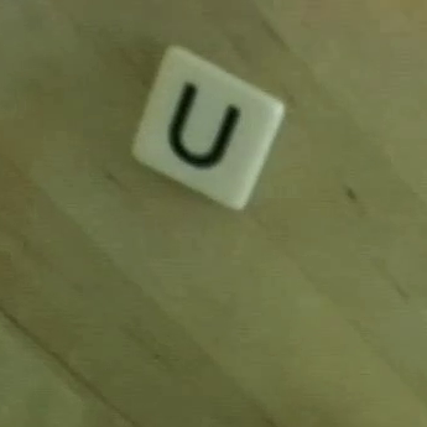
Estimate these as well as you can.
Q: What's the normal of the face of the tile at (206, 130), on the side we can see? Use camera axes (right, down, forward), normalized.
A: x=-0.25, y=0.17, z=-0.95
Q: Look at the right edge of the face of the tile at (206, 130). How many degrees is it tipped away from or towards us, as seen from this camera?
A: towards by 15°
